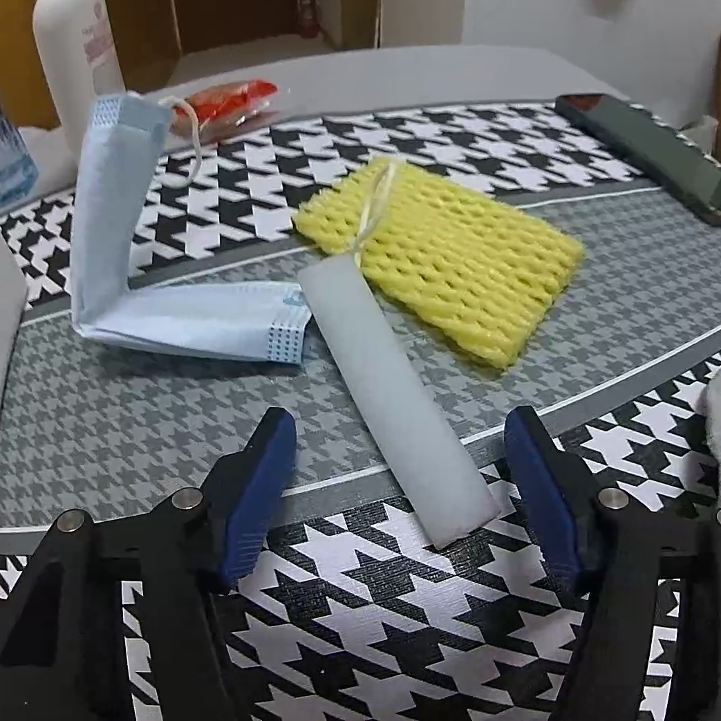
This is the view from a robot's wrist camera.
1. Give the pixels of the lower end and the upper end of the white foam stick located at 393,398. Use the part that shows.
473,530 and 317,262
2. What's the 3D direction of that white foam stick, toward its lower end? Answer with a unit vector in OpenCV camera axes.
[0.43, 0.79, -0.44]
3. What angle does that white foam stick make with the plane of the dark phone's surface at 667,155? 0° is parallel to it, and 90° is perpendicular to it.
4°.
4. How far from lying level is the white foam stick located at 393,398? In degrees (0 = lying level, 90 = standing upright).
4°.
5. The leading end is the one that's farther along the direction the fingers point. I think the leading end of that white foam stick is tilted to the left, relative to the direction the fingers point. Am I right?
Yes.
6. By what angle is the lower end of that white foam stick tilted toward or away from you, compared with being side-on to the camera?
22° toward me.
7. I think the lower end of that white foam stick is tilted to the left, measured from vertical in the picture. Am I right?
No.
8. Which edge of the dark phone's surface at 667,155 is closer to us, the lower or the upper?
The lower edge.
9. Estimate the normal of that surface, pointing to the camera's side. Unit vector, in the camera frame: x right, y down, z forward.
[-0.05, -0.52, -0.85]
